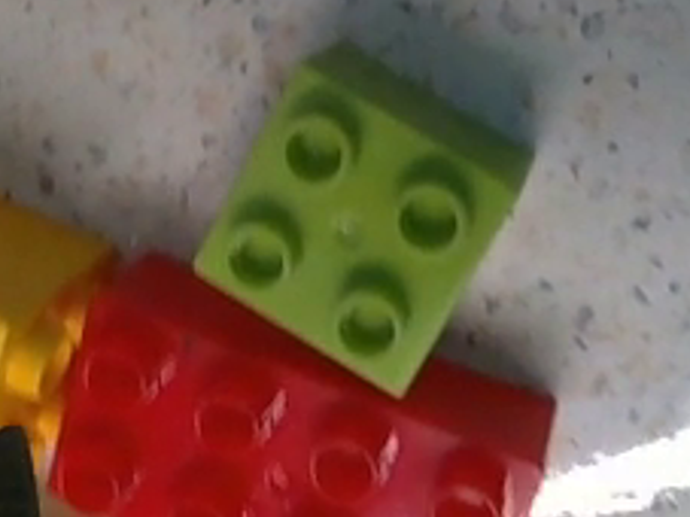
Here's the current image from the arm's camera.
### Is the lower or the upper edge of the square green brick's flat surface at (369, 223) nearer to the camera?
The upper edge

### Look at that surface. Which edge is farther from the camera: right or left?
The left edge

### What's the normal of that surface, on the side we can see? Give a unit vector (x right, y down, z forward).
x=-0.28, y=0.27, z=-0.92

